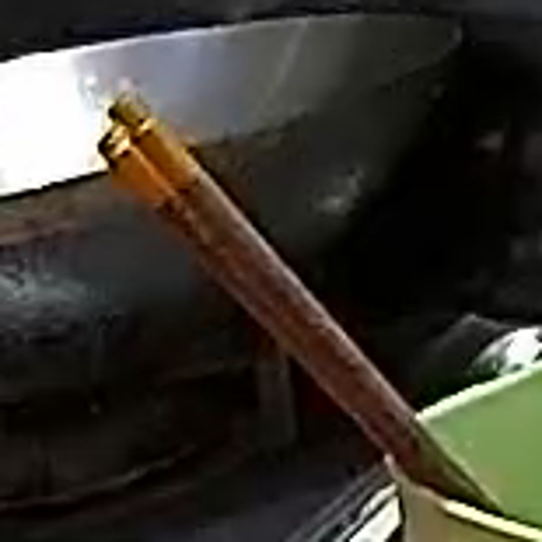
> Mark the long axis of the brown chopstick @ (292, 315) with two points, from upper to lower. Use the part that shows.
(106, 106) and (483, 523)
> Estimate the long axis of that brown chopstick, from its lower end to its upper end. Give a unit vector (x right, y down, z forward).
x=-0.63, y=-0.68, z=-0.36
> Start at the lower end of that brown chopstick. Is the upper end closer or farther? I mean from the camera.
closer
